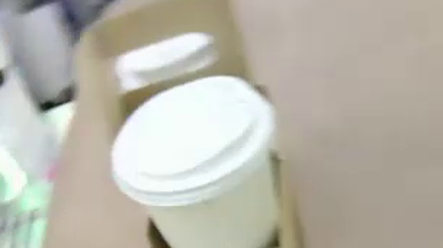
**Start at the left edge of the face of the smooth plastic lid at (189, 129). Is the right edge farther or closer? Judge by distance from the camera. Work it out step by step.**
Normal (right, down, forward): x=-0.26, y=-0.73, z=-0.63
Result: Closer.

